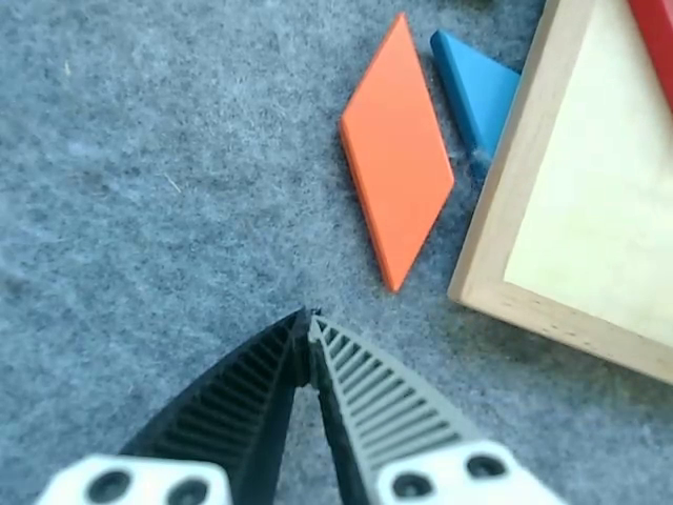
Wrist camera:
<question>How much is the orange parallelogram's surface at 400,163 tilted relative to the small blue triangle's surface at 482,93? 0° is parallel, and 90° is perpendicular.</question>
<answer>4 deg.</answer>
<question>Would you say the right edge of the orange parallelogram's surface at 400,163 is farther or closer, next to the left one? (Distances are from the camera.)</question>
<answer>Farther.</answer>
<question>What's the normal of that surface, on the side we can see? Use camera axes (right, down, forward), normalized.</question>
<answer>(0.11, -0.03, -0.99)</answer>
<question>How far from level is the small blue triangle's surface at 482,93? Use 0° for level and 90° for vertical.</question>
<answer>4 deg.</answer>
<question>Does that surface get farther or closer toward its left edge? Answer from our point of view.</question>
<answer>Closer.</answer>
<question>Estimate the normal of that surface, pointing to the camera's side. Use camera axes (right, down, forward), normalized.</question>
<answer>(0.17, -0.02, -0.98)</answer>
